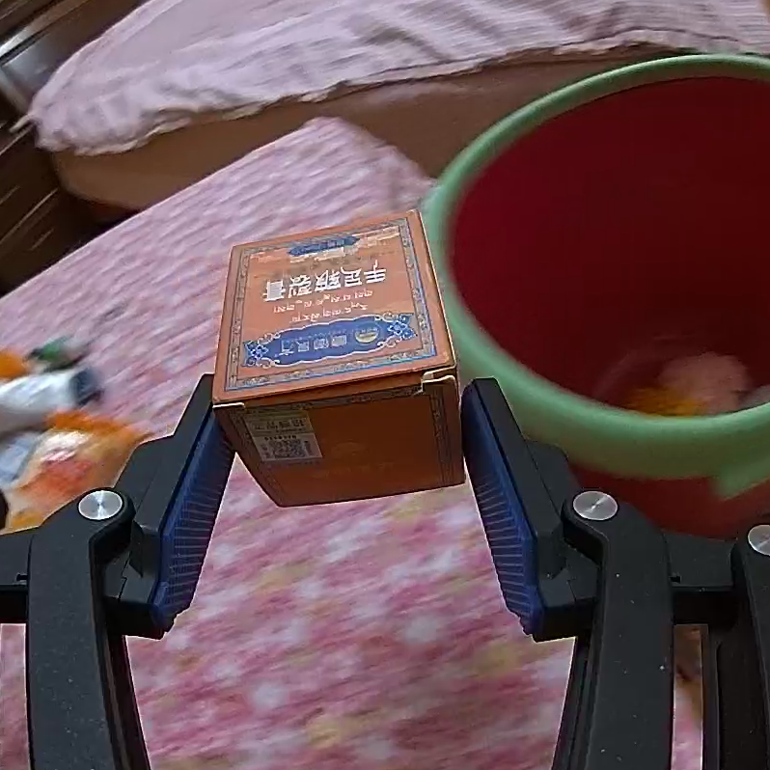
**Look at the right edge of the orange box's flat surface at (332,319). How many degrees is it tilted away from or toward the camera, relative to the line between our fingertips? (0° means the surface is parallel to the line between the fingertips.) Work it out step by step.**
Normal (right, down, forward): x=-0.15, y=-0.55, z=-0.82
Line between the fingertips: x=1.00, y=0.00, z=0.05
Result: 11 degrees toward

